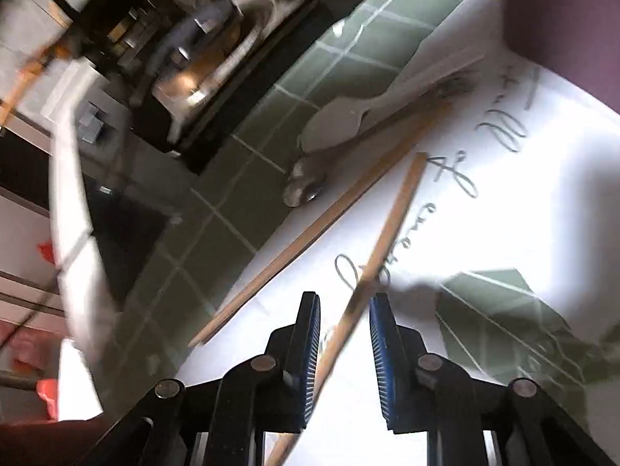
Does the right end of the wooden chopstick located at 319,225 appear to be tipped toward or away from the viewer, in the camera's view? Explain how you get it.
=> Ends: right 449,105; left 191,347
Axis, left to right (right, down, forward): [0.72, -0.68, -0.14]
Result: Toward.
